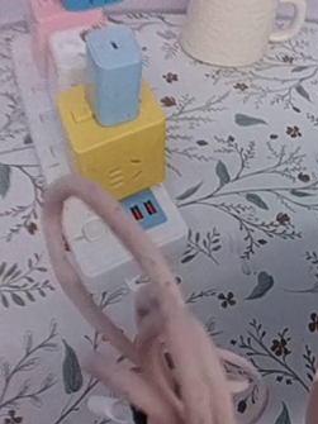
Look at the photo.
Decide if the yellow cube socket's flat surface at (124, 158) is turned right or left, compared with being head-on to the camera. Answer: Right
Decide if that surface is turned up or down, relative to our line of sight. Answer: Down
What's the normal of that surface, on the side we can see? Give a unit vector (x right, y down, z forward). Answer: (0.44, 0.73, -0.53)
